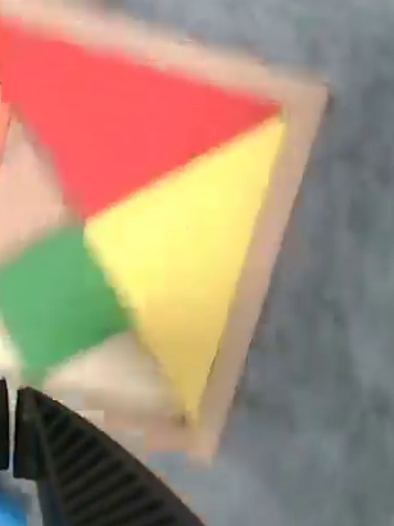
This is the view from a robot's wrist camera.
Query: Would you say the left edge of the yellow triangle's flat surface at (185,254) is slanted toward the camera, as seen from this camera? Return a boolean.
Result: True
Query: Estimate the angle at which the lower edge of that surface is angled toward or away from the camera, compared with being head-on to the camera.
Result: 0°
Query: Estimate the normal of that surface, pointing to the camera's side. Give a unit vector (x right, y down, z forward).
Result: x=0.29, y=0.01, z=-0.96
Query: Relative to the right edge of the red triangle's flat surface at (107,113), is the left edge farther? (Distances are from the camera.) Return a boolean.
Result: False
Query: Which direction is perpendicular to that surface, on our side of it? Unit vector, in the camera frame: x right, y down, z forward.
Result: x=0.29, y=-0.03, z=-0.96
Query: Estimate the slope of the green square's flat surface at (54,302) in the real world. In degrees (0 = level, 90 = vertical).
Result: 3°
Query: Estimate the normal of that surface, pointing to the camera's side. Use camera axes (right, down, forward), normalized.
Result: x=0.29, y=-0.04, z=-0.96
